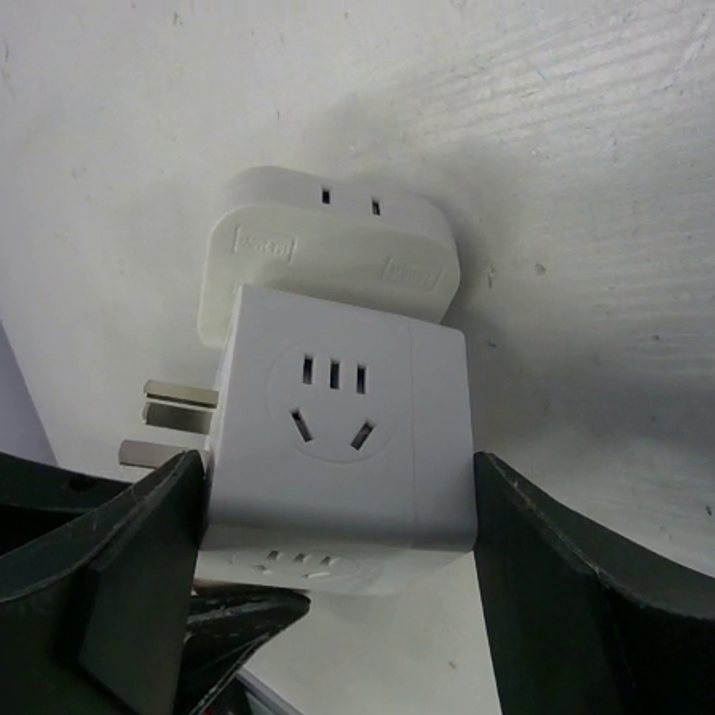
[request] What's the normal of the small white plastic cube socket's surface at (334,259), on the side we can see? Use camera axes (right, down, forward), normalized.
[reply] x=0.06, y=0.61, z=-0.79
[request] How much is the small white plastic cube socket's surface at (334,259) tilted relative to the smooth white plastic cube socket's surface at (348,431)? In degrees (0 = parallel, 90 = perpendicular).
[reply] 70 degrees
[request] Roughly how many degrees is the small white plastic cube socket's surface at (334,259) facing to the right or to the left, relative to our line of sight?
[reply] to the right by 2 degrees
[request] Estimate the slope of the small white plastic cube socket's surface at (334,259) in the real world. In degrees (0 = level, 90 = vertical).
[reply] 51 degrees
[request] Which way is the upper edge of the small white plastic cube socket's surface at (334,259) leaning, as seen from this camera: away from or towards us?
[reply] towards us
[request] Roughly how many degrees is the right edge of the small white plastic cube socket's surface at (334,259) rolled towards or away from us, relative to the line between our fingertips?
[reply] away from us by 2 degrees
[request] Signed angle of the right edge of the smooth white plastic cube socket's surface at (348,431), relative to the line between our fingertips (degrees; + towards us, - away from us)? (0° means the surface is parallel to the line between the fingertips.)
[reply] -15
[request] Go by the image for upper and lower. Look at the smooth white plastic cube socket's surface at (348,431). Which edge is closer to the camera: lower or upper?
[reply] the lower edge
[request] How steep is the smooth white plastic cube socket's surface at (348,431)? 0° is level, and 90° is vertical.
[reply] 83 degrees
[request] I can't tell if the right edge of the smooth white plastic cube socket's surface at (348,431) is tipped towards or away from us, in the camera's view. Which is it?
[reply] away from us
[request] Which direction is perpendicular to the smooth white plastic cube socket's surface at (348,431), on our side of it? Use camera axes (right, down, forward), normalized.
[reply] x=0.28, y=-0.51, z=-0.81
